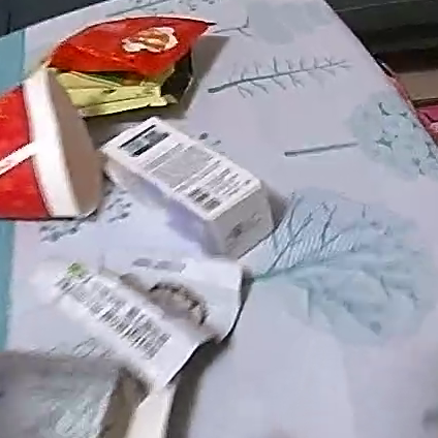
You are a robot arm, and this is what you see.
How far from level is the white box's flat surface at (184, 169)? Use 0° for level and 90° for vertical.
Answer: 1 deg
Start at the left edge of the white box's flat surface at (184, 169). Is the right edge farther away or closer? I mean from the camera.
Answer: closer
